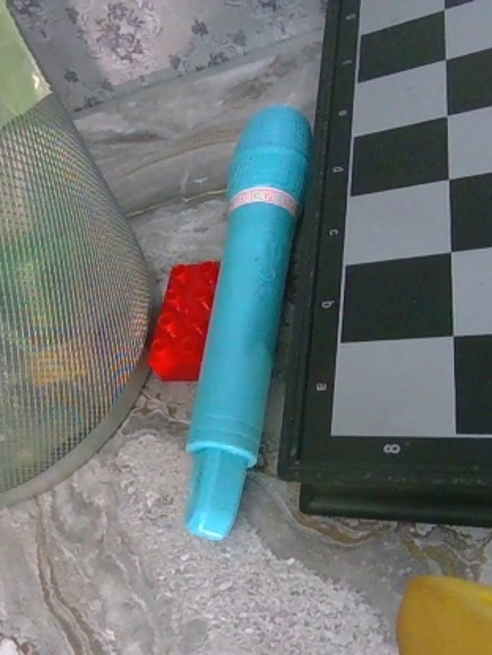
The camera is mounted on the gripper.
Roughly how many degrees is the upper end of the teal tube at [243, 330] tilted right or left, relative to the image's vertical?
10° right
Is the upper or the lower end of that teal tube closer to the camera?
lower
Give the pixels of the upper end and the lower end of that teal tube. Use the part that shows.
[280, 107] and [208, 538]
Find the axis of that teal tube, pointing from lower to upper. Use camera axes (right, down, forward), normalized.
(0.14, -0.88, 0.46)
